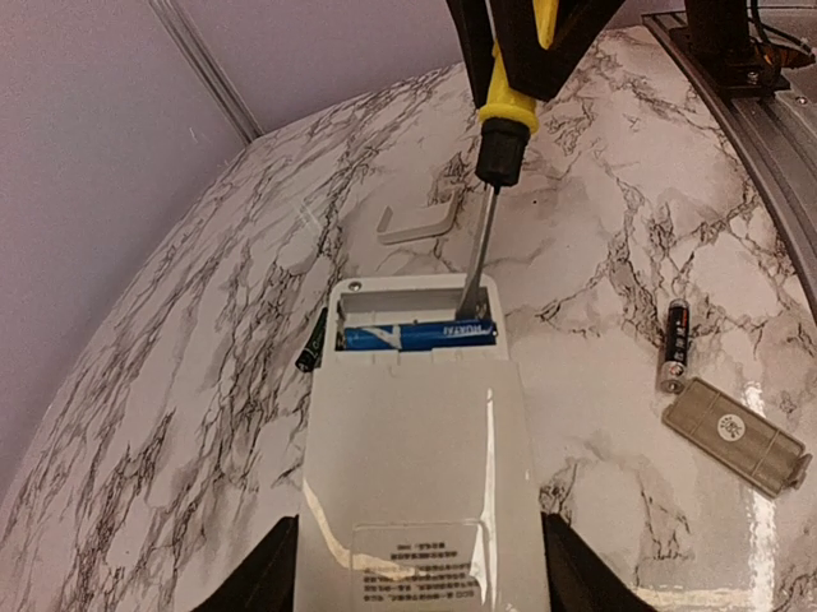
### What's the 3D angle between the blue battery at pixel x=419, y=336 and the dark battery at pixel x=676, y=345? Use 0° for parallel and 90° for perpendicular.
64 degrees.

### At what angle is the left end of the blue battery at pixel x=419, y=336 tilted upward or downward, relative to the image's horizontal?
3 degrees down.

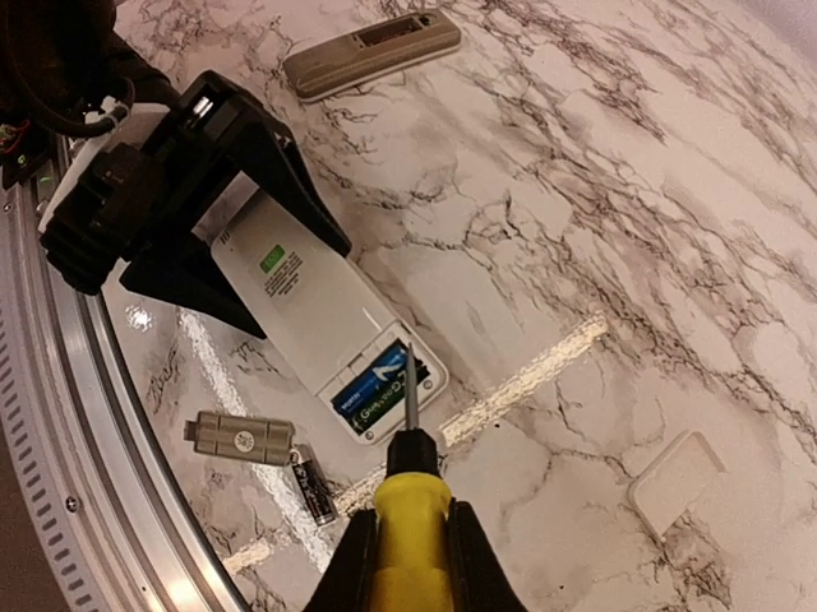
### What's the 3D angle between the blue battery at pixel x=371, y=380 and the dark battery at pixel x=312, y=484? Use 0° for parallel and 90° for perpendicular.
74 degrees.

